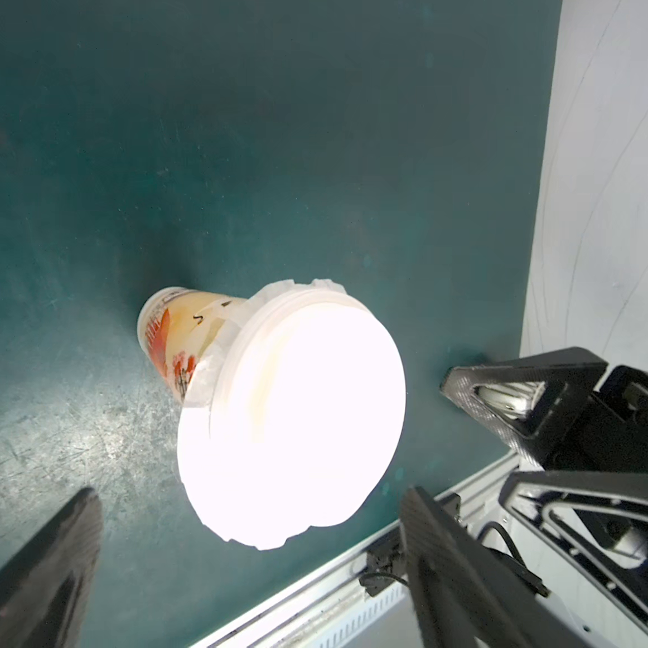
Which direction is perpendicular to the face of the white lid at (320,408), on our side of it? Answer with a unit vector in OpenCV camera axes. x=0.61, y=0.19, z=-0.77
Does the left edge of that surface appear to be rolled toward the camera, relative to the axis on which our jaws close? yes
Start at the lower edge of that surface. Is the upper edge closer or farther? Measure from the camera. closer
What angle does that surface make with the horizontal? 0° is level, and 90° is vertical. 3 degrees
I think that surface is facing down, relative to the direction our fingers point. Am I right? no
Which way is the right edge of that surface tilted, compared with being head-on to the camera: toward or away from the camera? away
